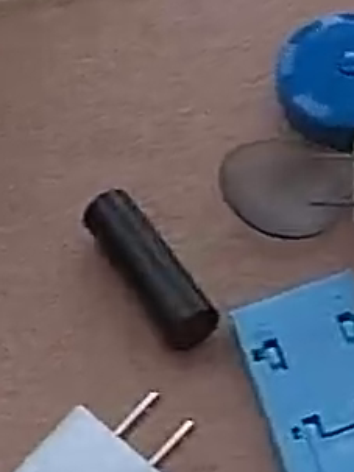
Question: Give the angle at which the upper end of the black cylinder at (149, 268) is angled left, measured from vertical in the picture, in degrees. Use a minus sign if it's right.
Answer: 36

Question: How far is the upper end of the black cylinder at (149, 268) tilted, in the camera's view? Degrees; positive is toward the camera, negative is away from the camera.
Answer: -32

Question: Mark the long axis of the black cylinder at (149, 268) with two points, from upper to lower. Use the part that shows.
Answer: (96, 196) and (202, 341)

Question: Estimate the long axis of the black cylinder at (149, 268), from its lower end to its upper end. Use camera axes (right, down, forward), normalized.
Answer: x=-0.52, y=-0.67, z=0.53

